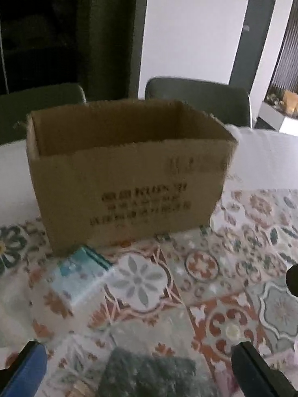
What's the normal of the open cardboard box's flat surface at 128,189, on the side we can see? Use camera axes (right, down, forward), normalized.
[0.34, 0.64, -0.69]
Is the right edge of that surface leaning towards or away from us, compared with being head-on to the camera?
Away from us.
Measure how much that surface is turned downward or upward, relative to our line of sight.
40° downward.
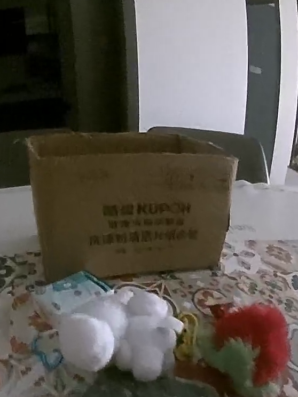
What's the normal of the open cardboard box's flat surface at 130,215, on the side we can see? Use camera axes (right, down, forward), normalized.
[0.34, 0.36, -0.87]
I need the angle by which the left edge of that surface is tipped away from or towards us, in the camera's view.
18° towards us.
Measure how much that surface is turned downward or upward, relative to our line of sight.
25° downward.
